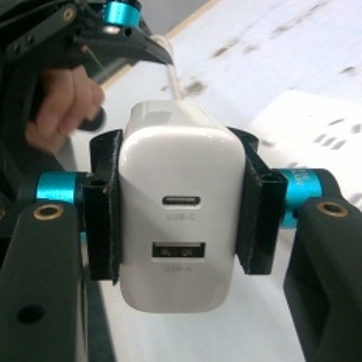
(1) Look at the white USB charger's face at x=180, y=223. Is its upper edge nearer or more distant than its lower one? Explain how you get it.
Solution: Normal (right, down, forward): (0.09, 0.32, -0.94)
Result: Nearer
